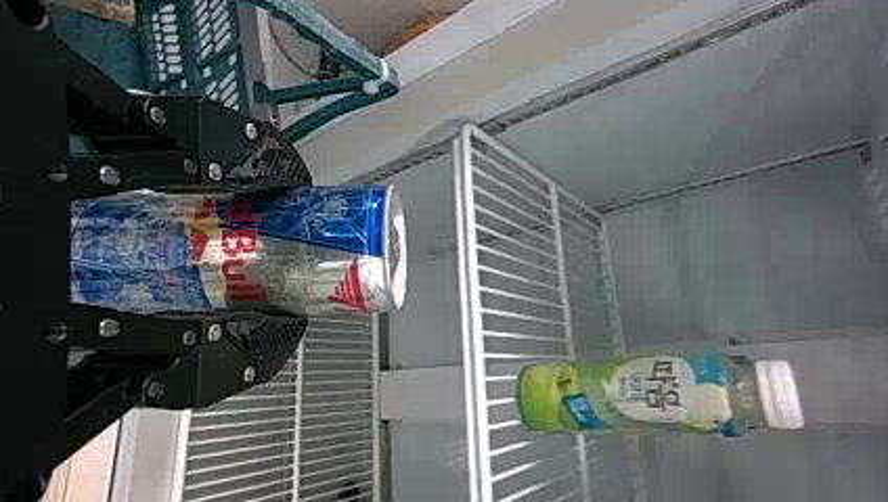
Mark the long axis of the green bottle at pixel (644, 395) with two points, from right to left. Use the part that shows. (796, 391) and (519, 399)
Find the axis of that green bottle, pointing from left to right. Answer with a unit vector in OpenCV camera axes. [0.80, -0.20, -0.56]
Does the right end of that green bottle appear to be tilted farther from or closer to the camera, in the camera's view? Closer to the camera
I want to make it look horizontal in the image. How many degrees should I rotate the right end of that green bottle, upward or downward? Turn it downward by 2 degrees
